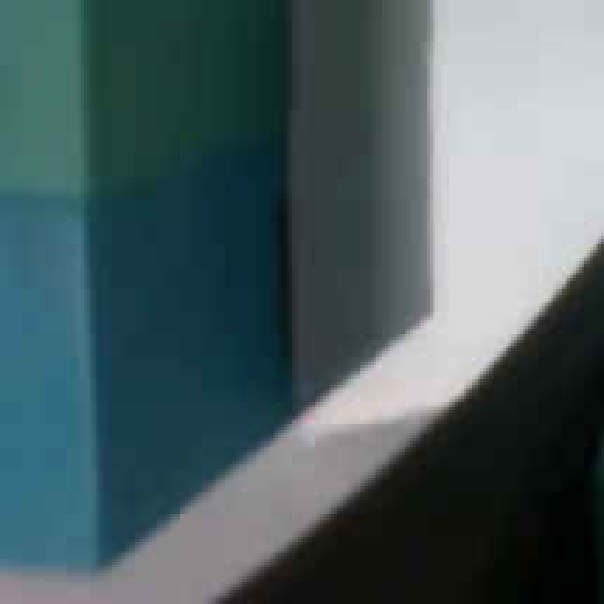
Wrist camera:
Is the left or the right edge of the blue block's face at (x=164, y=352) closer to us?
left

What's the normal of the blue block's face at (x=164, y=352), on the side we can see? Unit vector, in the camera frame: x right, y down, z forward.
x=0.89, y=0.06, z=-0.45

